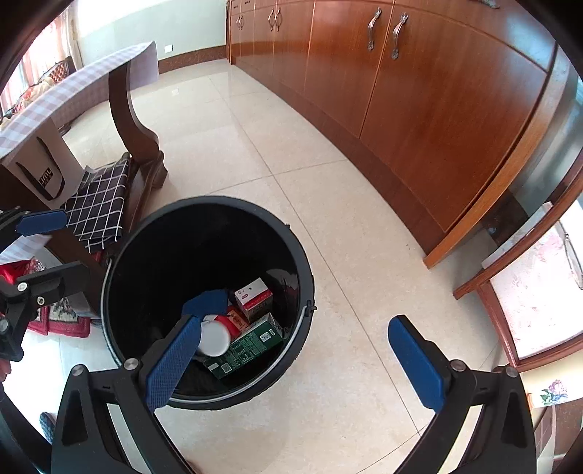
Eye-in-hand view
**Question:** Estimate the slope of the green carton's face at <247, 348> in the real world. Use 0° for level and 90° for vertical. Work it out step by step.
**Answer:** Normal (right, down, forward): x=0.00, y=-0.10, z=-0.99
Up: x=0.06, y=-0.56, z=-0.82
Result: 29 degrees

